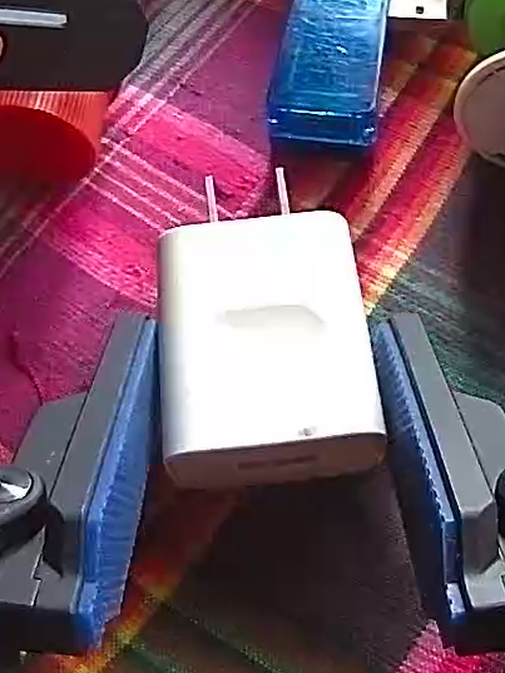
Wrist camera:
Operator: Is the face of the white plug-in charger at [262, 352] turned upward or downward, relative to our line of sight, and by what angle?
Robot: up by 27 degrees
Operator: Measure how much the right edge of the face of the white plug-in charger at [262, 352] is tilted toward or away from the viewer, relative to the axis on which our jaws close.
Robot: toward by 4 degrees
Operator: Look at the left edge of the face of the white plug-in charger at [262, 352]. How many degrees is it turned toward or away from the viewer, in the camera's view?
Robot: away by 4 degrees
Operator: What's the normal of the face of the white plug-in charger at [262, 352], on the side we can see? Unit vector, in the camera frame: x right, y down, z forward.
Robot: (-0.07, -0.48, -0.88)
